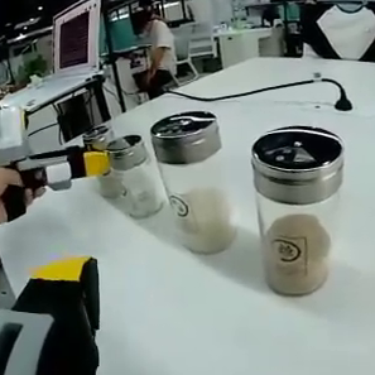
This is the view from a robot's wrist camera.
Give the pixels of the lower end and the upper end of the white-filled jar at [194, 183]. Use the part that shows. [209, 253] and [181, 113]
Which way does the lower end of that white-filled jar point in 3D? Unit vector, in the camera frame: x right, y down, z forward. (0.18, 0.84, 0.52)
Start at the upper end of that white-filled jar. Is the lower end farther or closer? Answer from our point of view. farther
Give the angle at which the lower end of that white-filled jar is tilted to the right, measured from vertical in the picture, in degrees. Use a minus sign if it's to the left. 11
